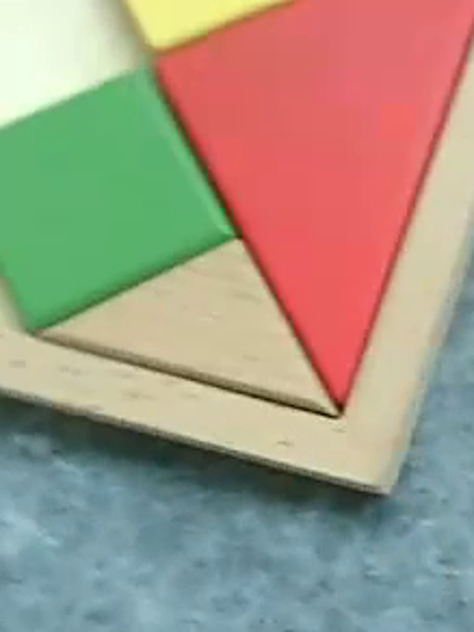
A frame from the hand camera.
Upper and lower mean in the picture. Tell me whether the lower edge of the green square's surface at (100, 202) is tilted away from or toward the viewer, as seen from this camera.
Toward.
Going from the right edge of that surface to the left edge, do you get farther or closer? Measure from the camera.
Farther.
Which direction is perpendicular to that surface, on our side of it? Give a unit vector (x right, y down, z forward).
(-0.31, -0.35, -0.89)
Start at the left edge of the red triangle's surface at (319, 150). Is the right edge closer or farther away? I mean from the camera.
Closer.
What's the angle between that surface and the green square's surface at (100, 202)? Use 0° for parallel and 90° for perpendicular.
2 degrees.
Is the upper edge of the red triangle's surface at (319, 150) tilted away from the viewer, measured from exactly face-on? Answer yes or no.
Yes.
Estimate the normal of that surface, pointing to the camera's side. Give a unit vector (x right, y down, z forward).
(-0.28, -0.34, -0.90)
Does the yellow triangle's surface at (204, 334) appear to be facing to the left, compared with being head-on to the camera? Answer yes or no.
Yes.
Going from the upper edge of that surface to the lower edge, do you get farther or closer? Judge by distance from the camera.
Closer.
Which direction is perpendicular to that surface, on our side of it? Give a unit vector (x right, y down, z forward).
(-0.32, -0.34, -0.88)
